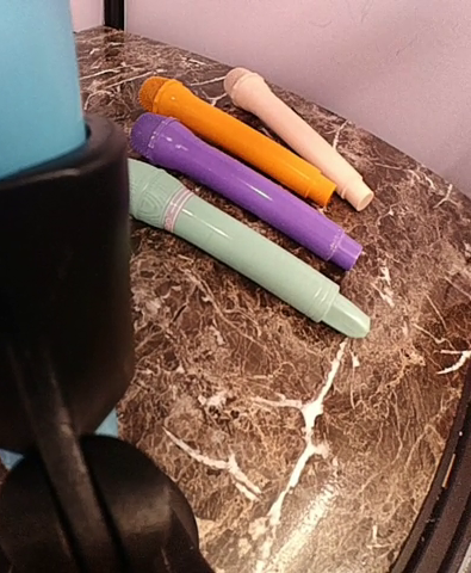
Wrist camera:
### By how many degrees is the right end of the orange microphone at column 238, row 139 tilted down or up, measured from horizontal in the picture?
32° down

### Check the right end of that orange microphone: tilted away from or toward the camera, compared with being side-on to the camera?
Toward

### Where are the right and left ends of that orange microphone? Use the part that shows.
column 329, row 200 and column 142, row 85

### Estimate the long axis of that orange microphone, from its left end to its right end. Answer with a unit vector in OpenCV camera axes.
[0.78, 0.61, -0.10]

